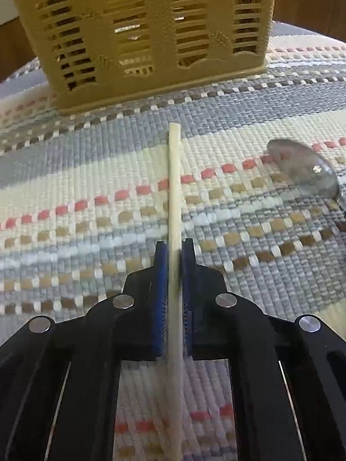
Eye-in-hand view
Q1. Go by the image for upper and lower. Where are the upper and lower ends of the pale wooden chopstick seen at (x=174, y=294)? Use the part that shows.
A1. (x=174, y=122) and (x=175, y=460)

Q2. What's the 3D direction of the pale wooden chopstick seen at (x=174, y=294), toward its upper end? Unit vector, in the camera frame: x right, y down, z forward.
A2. [0.00, -0.93, 0.38]

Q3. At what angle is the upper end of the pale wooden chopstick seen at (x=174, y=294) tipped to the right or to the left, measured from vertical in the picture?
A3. 0 degrees

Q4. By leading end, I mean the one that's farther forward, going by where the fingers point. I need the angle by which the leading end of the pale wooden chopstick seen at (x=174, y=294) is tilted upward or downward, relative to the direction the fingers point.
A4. Upward by 42 degrees

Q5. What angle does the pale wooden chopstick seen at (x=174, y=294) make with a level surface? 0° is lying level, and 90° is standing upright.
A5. 1 degree

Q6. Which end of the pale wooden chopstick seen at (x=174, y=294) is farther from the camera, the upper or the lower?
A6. The upper end

